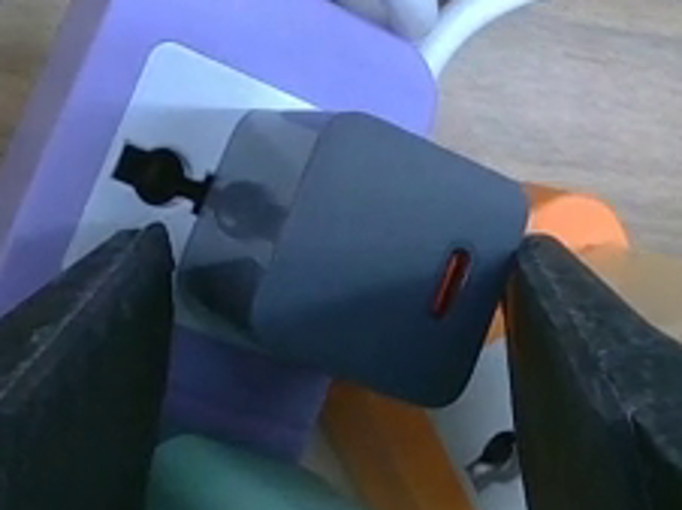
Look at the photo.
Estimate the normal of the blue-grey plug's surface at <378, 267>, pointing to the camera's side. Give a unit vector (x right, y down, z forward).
[0.35, 0.17, -0.92]
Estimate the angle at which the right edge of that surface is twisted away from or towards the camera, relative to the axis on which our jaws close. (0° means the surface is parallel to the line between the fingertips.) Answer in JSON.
{"direction": "away", "degrees": 23}
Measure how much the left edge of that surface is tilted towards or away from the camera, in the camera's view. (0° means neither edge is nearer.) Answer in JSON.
{"direction": "towards", "degrees": 23}
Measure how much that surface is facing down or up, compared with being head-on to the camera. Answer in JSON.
{"direction": "down", "degrees": 11}
